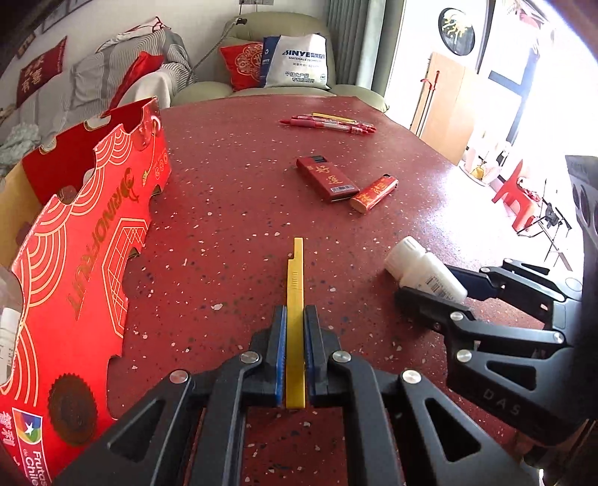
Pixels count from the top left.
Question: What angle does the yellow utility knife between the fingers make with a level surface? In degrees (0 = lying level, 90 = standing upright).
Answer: 0°.

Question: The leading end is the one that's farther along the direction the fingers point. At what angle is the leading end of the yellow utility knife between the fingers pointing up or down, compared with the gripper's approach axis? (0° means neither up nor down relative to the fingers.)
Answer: 36° up.

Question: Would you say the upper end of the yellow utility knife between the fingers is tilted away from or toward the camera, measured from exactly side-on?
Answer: Away.

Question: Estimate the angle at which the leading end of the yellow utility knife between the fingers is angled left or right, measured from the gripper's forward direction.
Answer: 1° right.

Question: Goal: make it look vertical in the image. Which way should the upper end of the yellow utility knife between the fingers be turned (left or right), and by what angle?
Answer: Turn it 1° left.

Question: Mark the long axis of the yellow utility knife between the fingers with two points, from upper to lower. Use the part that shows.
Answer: (296, 237) and (294, 409)

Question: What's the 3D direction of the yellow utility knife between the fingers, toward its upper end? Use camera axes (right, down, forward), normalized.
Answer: x=0.00, y=-0.75, z=0.66

